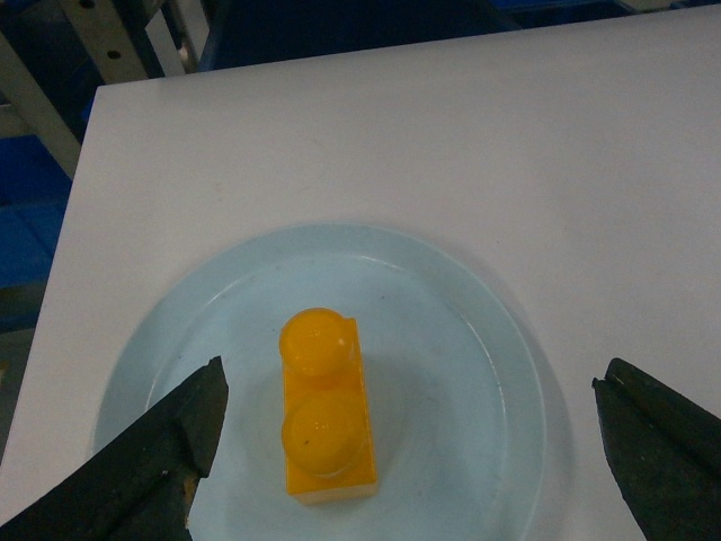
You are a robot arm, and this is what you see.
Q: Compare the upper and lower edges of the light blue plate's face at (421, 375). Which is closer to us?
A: Lower.
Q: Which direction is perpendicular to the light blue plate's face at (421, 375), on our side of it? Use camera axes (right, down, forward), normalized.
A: x=-0.05, y=-0.56, z=-0.82
